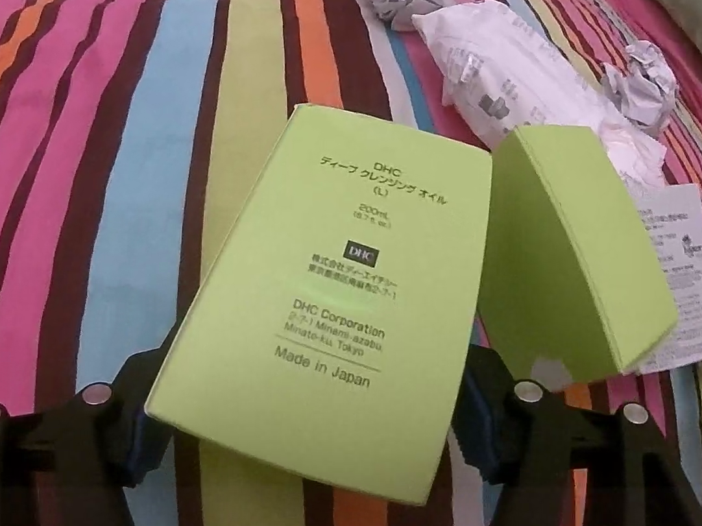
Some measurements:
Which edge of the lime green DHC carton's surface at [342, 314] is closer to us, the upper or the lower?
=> Lower.
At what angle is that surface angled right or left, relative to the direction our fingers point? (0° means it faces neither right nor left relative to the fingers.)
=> Right by 1°.
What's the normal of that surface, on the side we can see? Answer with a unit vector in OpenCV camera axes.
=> [0.12, -0.41, -0.91]
